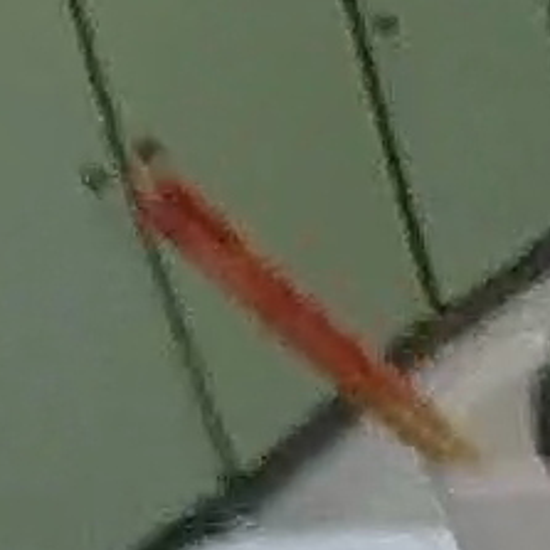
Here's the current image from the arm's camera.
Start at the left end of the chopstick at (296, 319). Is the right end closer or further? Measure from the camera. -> Further
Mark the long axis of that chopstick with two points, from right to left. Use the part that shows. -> (474, 472) and (123, 165)
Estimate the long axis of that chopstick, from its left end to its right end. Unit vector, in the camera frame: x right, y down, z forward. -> [0.73, 0.63, 0.27]
